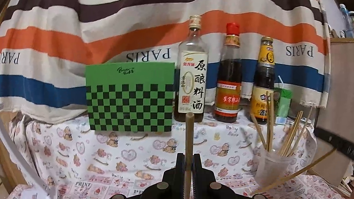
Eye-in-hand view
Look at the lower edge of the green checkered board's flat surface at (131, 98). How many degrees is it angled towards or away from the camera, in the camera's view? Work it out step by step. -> Normal (right, down, forward): (0.10, 0.21, -0.97)
Result: 12° away
